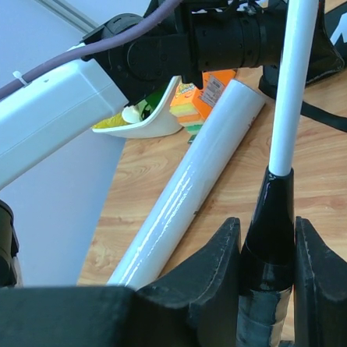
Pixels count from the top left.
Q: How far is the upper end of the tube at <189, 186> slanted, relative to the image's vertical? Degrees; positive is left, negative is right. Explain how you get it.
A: Ends: upper <250, 88>; lower <123, 291>
Result: -32
